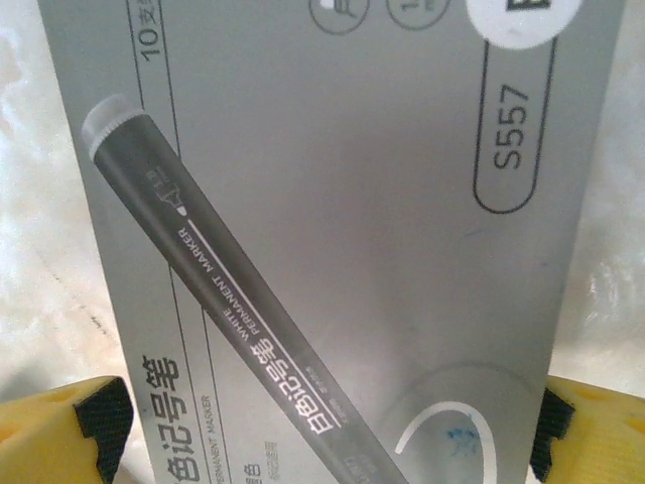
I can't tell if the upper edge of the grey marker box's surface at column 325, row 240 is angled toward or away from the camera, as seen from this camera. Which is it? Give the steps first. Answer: Normal (right, down, forward): [-0.14, 0.34, -0.93]
Result: Toward
